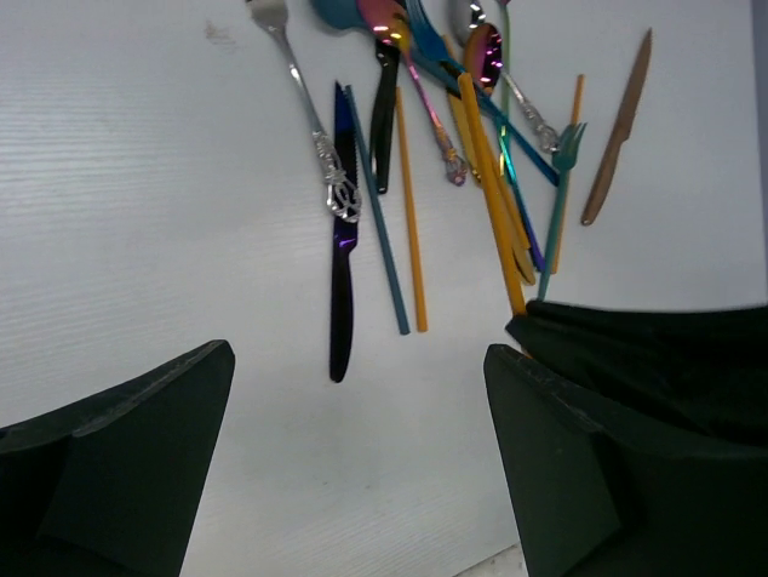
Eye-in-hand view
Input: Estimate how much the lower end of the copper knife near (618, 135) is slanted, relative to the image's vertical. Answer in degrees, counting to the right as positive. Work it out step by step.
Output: Ends: lower (588, 226); upper (654, 28)
Result: -19
